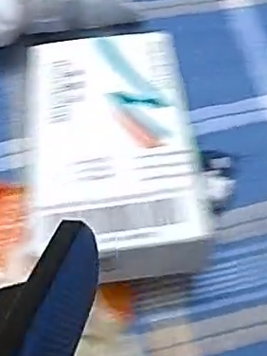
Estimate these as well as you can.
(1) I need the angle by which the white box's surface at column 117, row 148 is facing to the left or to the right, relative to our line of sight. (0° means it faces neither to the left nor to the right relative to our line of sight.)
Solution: 6° left
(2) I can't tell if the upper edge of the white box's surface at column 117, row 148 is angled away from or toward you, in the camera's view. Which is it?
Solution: away
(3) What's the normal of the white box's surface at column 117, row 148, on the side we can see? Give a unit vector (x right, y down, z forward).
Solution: [-0.07, -0.61, -0.79]
